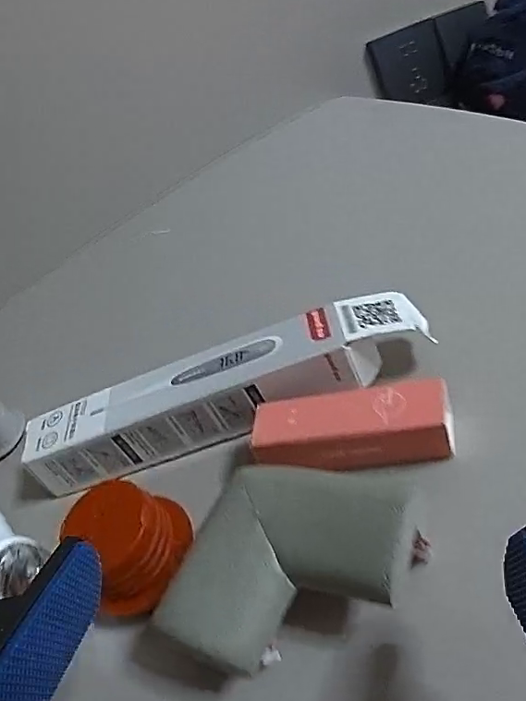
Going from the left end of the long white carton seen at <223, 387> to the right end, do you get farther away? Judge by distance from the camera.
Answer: Nope
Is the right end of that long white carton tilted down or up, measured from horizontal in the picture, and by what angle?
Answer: 23 deg up
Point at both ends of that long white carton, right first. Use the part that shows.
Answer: <422, 304> and <26, 472>
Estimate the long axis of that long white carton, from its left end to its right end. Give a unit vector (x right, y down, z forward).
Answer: (0.91, -0.39, -0.17)
